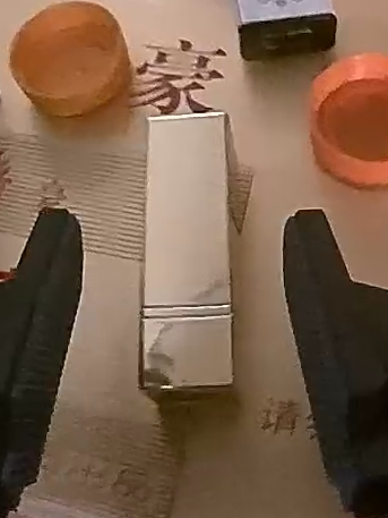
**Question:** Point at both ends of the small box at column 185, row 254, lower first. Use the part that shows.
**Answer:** column 187, row 396 and column 183, row 112

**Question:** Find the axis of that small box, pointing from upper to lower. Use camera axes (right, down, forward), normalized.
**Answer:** [0.02, 0.94, -0.35]

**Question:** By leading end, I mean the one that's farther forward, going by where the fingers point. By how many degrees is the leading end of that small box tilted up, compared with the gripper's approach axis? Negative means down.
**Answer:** 37

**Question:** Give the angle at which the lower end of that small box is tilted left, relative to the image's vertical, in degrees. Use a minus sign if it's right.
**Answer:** -1

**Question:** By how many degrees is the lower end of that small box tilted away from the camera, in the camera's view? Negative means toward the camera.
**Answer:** -22

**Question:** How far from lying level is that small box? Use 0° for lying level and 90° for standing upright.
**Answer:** 4°

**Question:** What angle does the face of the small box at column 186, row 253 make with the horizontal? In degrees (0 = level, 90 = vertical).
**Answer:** 5°

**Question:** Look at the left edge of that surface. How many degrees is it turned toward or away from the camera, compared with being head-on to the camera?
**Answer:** 6° away from the camera

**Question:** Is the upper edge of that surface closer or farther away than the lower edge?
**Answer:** farther away

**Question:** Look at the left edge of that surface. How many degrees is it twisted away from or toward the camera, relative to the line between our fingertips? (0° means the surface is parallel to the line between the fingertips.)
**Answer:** 5° away from the camera

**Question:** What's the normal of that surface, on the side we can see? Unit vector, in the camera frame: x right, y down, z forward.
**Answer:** [-0.08, -0.35, -0.93]

